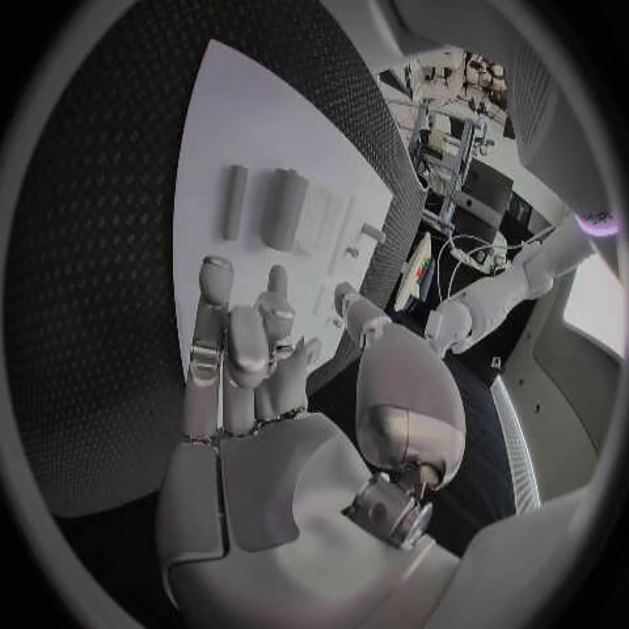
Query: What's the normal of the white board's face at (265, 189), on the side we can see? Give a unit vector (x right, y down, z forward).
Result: (0.68, 0.54, -0.50)
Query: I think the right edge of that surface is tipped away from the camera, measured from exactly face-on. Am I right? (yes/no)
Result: yes
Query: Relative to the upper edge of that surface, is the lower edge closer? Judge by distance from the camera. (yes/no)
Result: no
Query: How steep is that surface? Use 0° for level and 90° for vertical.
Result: 1 degree
